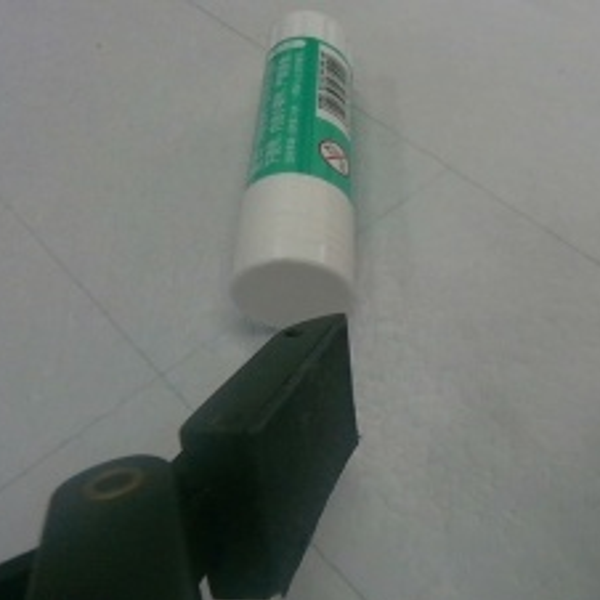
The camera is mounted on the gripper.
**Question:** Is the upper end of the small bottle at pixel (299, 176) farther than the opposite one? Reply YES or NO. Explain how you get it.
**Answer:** Ends: upper (313, 11); lower (287, 326)
Axis, lower to upper (right, down, forward): [0.06, -0.82, 0.56]
Result: YES

